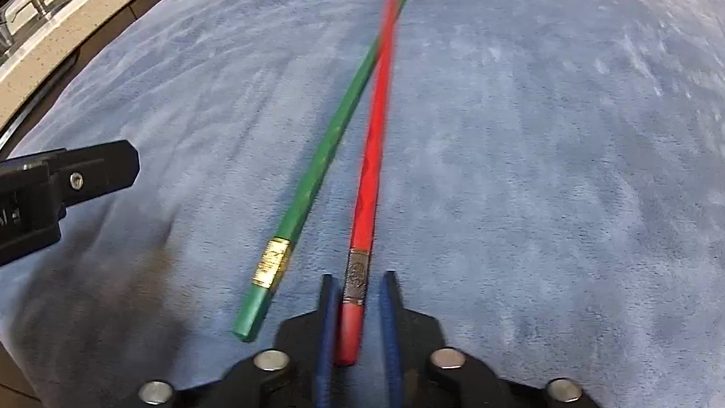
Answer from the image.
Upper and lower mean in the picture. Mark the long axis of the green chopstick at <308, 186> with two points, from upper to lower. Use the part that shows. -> <382, 36> and <240, 339>
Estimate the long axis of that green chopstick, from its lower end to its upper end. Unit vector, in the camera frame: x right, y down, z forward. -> [0.29, -0.80, 0.52]
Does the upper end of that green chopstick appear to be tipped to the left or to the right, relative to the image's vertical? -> to the right
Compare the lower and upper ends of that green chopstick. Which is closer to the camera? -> the lower end
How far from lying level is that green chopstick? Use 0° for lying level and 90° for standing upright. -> 1°
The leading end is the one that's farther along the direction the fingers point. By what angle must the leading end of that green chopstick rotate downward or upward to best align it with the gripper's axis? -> turn it downward by 41°
